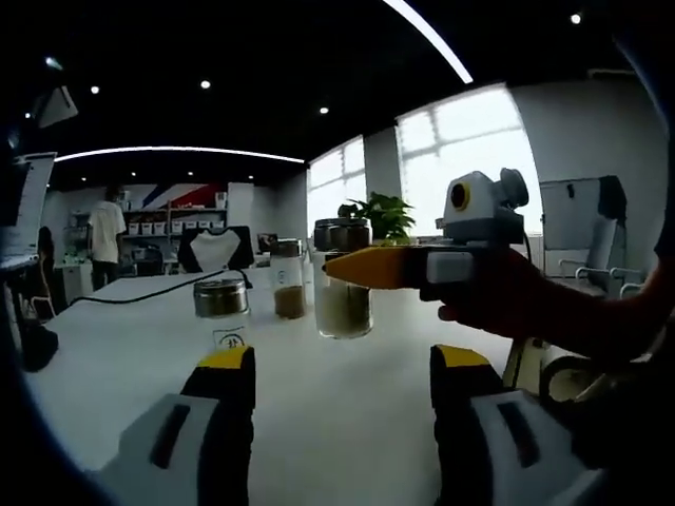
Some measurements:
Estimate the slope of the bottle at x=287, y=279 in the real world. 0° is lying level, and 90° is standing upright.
89 degrees.
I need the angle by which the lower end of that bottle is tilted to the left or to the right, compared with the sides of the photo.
5 degrees right.
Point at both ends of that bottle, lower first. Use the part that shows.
x=291, y=319 and x=284, y=239
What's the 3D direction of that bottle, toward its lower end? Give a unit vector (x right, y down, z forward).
(0.06, 1.00, 0.03)
